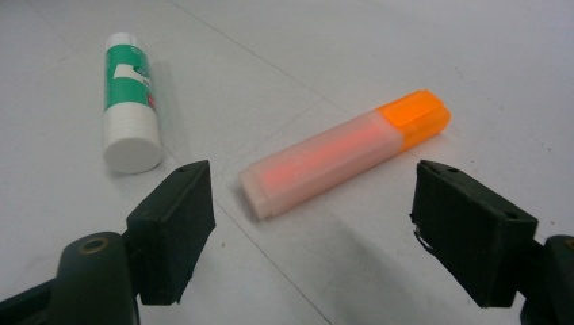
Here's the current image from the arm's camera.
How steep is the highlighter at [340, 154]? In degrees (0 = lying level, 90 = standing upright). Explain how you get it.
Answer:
Ends: right [444, 103]; left [246, 198]
Axis, left to right (right, down, forward): x=0.88, y=-0.41, z=0.26
Up: x=0.00, y=-0.59, z=-0.81
Result: 2 degrees
